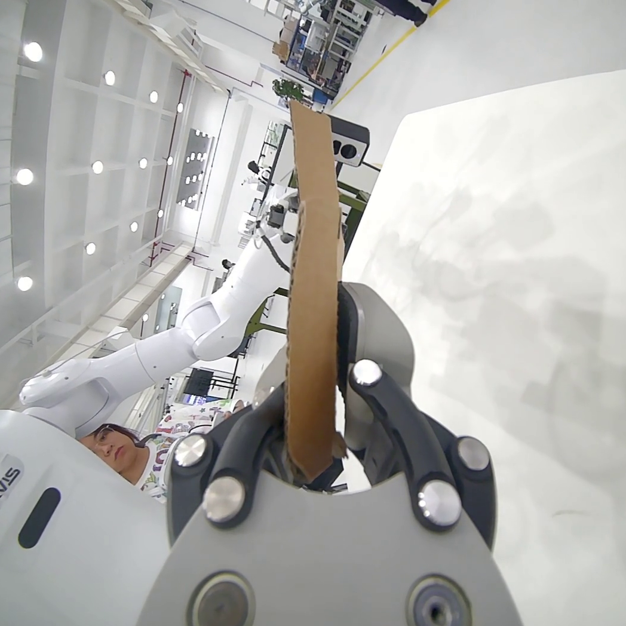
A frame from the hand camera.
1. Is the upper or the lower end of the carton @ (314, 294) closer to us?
the lower end
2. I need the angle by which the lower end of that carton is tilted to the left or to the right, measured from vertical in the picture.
2° to the left
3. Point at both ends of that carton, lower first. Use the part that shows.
(308, 479) and (321, 103)
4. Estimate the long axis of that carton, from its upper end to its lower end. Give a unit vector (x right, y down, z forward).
[-0.03, 0.98, -0.20]
